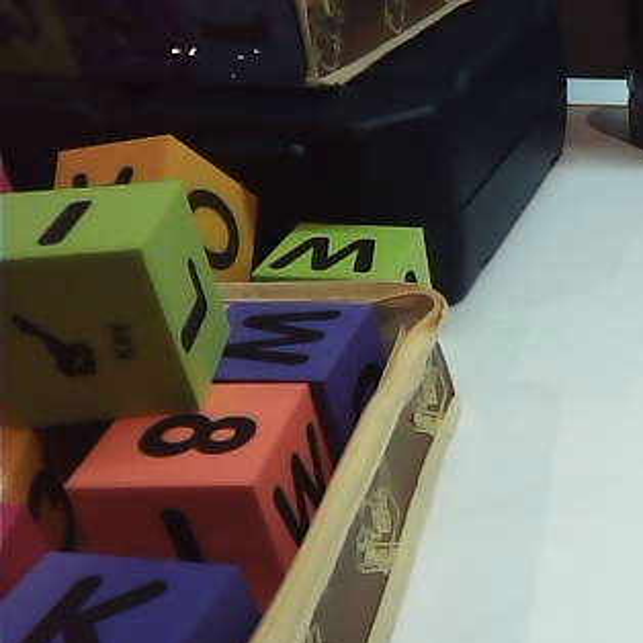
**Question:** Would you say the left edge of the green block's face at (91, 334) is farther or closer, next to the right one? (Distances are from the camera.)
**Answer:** farther

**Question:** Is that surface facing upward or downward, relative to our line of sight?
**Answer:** down

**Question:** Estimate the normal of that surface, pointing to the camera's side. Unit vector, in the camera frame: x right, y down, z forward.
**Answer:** [-0.13, 0.46, -0.88]

